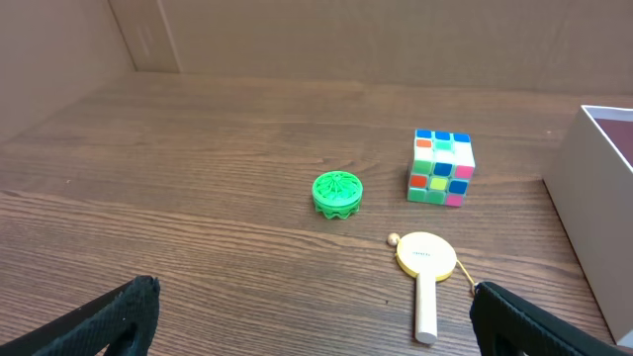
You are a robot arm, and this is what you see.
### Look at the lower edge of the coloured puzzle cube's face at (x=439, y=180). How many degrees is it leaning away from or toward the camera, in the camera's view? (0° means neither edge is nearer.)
39° away from the camera

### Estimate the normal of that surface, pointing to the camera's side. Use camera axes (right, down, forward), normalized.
(-0.26, 0.62, -0.74)

